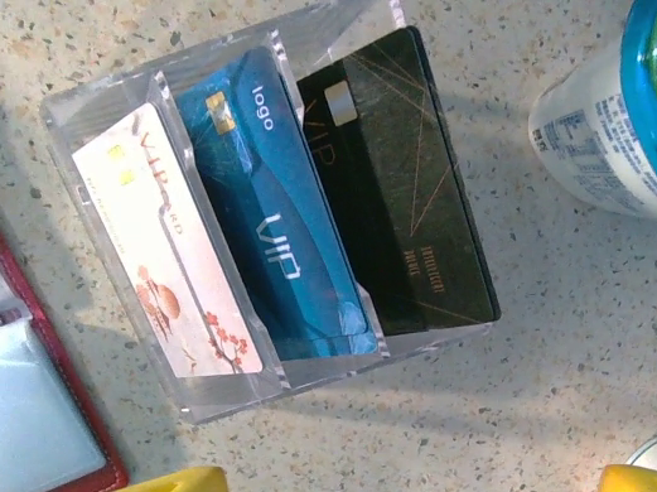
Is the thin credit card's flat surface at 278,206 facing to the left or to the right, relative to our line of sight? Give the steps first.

Normal (right, down, forward): [-0.48, 0.22, -0.85]
Result: To the left

